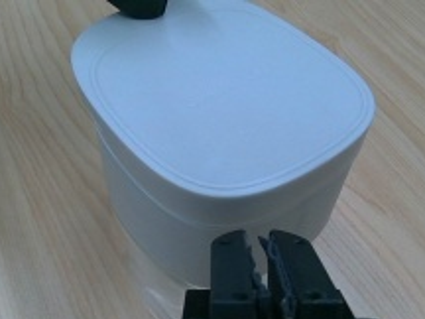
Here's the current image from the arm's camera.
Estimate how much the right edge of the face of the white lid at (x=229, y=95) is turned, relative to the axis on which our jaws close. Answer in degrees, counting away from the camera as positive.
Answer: 2
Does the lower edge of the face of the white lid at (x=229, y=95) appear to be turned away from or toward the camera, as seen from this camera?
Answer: Toward.
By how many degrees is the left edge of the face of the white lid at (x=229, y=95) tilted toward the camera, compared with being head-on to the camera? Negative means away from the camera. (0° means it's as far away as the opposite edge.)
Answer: 5
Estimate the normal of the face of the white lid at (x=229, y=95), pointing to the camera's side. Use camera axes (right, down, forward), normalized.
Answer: (0.03, -0.65, -0.76)
